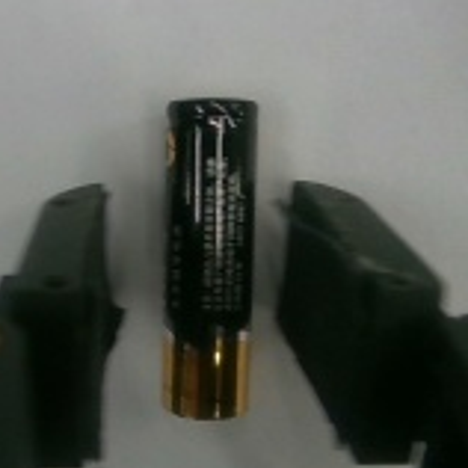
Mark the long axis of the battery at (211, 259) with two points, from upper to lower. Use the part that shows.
(214, 99) and (207, 419)
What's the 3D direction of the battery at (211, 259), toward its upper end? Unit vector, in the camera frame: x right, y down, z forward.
[0.02, -0.99, -0.11]
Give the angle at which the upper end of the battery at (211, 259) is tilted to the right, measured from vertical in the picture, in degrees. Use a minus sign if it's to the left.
1
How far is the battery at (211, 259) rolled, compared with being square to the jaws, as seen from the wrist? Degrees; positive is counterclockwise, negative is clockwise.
0
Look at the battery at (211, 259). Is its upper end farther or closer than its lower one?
closer
